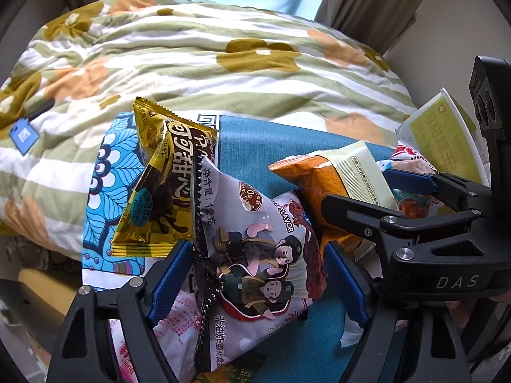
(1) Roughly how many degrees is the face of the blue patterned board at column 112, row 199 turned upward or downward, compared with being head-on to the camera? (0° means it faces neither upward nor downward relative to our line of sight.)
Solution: Upward by 18 deg
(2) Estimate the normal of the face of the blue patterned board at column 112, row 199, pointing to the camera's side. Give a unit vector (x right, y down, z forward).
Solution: x=0.29, y=-0.32, z=-0.90
